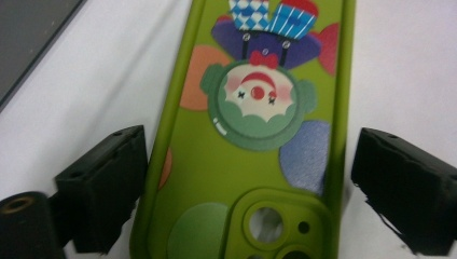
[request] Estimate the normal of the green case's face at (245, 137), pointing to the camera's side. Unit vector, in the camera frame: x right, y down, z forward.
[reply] (0.02, -0.23, -0.97)
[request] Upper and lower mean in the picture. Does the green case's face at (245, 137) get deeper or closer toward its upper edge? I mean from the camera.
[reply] Deeper.
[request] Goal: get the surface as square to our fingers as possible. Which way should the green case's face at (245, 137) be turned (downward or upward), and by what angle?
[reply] Turn it 31° down.
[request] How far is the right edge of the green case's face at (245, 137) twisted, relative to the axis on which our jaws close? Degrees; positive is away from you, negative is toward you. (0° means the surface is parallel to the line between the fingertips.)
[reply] 1
